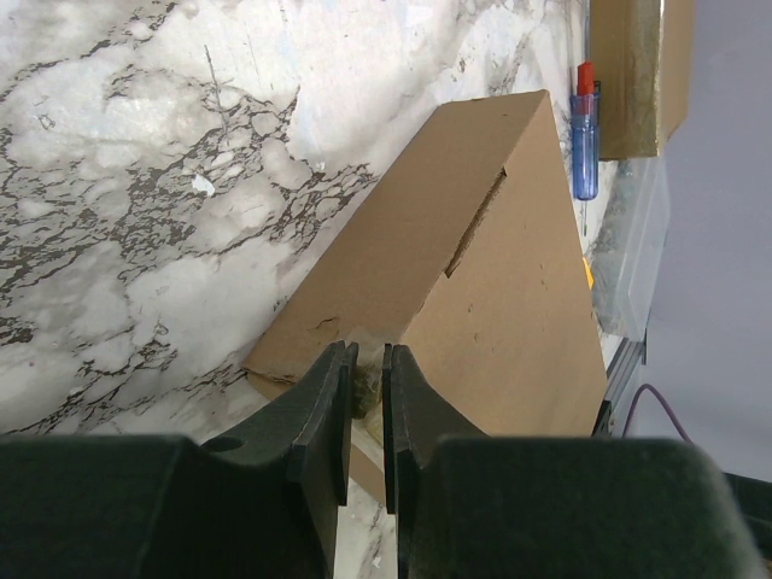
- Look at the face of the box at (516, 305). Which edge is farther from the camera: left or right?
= Right.
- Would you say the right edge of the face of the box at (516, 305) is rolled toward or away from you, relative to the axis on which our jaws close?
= Away.
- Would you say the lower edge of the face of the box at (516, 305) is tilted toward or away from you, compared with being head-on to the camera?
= Away.
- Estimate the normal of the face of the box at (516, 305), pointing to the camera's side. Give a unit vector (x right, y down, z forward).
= [0.78, 0.10, -0.62]
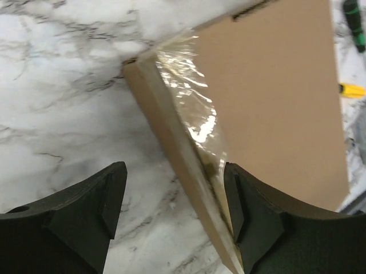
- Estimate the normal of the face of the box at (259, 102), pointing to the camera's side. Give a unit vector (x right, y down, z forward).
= [0.52, 0.16, -0.84]
